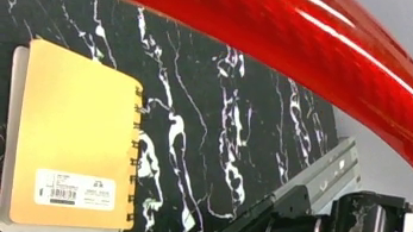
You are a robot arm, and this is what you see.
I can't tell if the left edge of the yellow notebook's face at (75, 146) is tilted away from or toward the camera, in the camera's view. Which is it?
Toward the camera.

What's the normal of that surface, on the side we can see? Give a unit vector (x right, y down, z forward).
[0.78, -0.11, -0.61]

